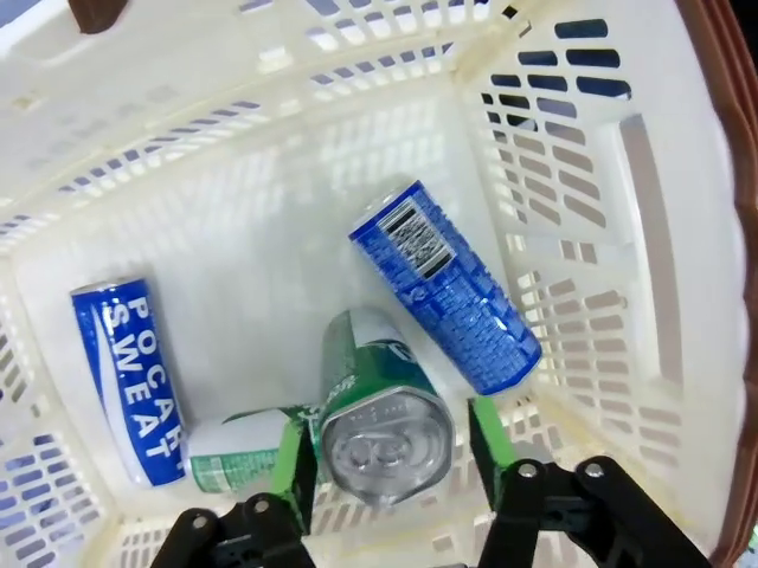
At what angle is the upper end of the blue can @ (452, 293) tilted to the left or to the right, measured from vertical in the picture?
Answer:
37° to the left
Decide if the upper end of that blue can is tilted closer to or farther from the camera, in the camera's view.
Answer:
closer to the camera
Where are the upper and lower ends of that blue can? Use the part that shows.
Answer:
(384, 204) and (518, 383)
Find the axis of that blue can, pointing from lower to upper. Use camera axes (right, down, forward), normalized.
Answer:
[-0.62, -0.77, -0.15]
